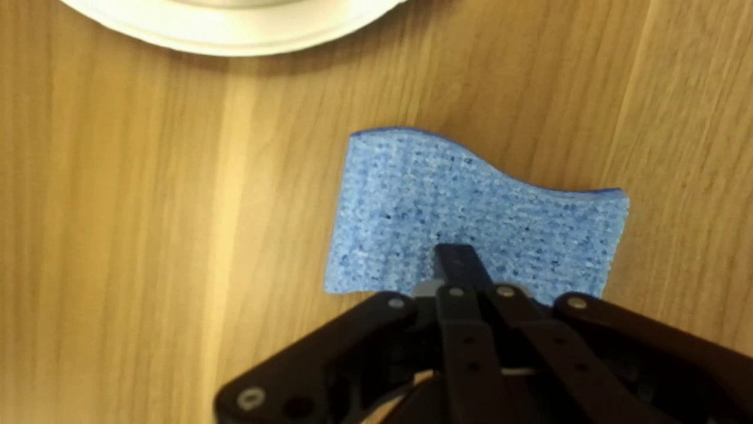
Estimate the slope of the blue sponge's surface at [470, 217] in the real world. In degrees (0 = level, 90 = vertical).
3 degrees
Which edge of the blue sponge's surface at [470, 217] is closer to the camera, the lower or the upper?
The upper edge
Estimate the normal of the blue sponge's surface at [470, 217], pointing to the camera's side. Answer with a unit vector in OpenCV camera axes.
x=0.01, y=0.19, z=-0.98
